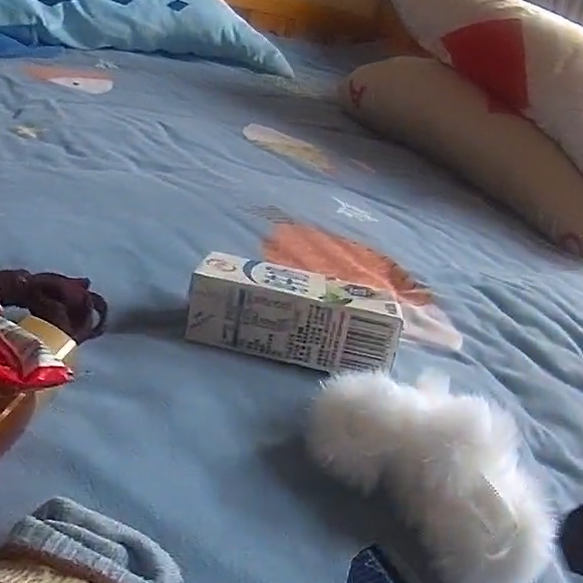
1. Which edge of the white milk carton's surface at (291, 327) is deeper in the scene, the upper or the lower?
lower
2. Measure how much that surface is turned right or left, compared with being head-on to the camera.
left by 4 degrees
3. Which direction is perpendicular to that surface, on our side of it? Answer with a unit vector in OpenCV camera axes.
[-0.06, 0.25, -0.97]
